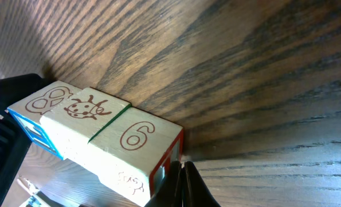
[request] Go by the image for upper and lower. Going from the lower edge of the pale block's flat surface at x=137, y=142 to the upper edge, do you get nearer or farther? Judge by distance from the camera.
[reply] farther
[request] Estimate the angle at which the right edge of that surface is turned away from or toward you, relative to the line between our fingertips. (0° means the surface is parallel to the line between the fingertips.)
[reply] away by 4 degrees
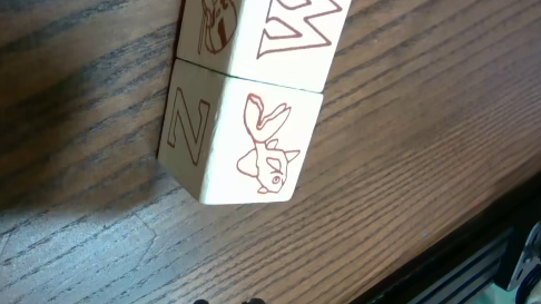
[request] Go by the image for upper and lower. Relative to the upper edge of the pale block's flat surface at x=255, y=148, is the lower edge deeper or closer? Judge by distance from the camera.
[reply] deeper
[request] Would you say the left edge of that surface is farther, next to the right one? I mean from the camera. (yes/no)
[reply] no
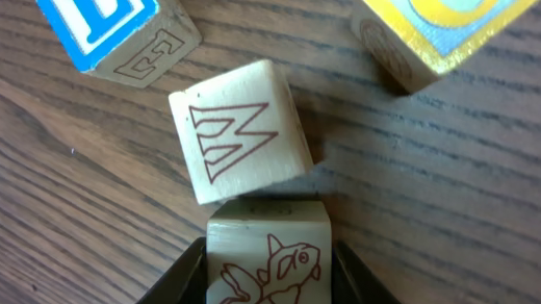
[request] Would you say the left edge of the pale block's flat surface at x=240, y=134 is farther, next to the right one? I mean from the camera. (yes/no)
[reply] yes
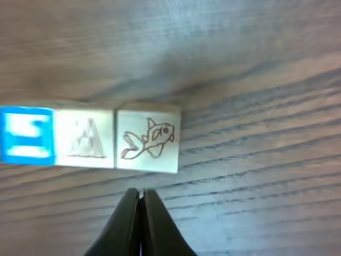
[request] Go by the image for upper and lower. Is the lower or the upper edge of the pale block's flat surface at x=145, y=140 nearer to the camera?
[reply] upper
